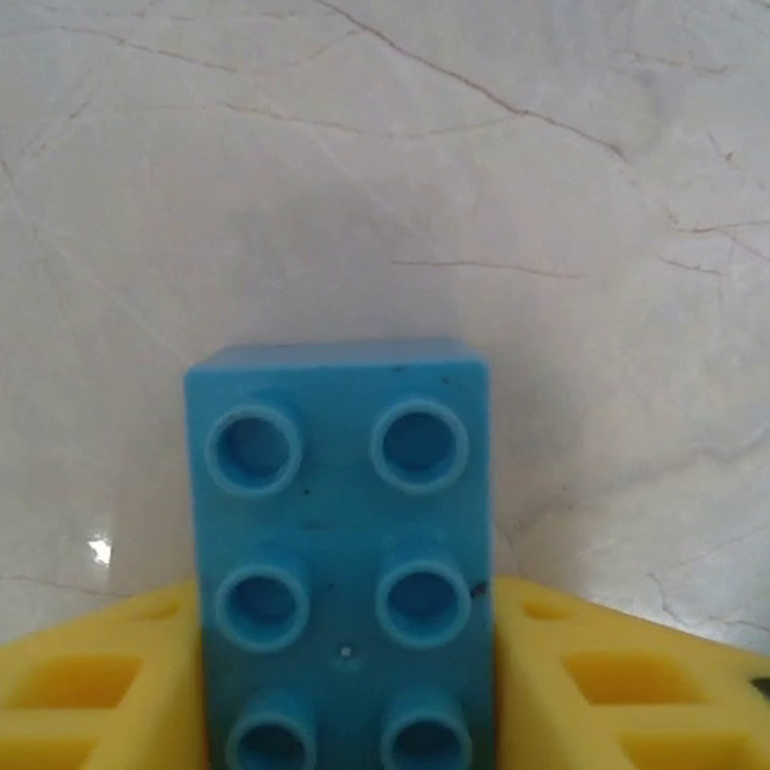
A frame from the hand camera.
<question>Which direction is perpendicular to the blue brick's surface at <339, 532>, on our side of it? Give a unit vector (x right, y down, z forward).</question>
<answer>[0.06, 0.14, -0.99]</answer>
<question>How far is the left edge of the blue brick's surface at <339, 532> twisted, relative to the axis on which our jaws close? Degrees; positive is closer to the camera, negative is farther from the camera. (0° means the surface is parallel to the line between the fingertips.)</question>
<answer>0</answer>
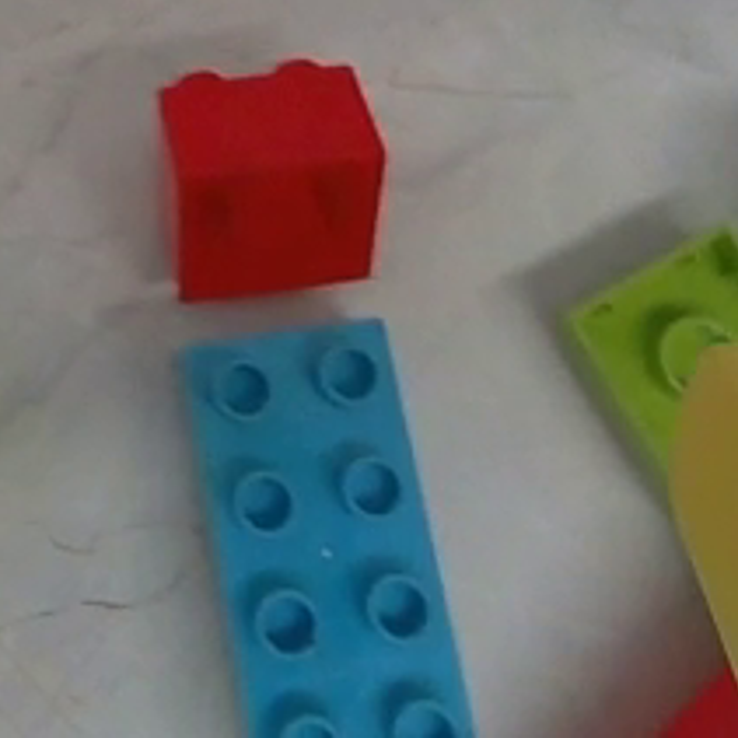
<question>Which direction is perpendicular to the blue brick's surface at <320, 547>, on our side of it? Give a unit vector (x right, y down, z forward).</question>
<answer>[0.23, -0.05, -0.97]</answer>
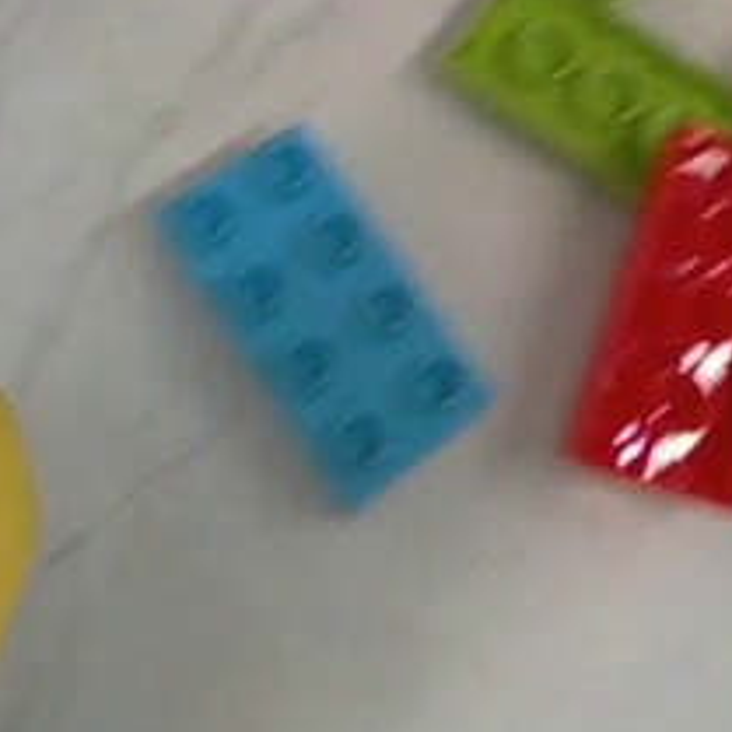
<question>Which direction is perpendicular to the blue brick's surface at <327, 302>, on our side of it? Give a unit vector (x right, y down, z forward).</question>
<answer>[0.03, -0.18, -0.98]</answer>
